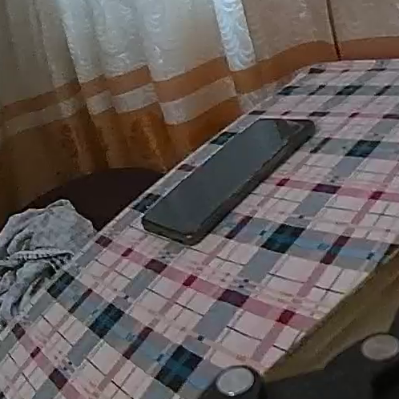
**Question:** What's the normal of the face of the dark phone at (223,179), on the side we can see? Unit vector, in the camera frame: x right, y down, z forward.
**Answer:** (-0.39, -0.81, -0.44)

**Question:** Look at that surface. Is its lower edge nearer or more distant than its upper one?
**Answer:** Nearer.

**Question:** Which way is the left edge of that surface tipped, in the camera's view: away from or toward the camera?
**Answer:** Away from the camera.

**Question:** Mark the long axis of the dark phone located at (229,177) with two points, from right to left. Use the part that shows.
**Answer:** (308,114) and (154,244)

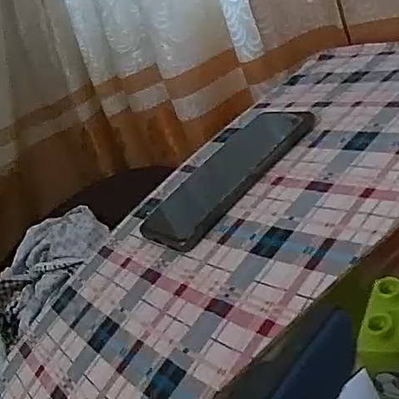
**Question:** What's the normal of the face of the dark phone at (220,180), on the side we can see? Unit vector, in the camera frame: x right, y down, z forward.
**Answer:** (-0.48, -0.77, -0.42)

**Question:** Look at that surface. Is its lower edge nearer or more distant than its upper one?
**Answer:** Nearer.

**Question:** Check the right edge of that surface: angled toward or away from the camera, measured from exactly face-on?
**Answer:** Toward the camera.

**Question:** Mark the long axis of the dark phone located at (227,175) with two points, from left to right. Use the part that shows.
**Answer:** (154,249) and (306,105)

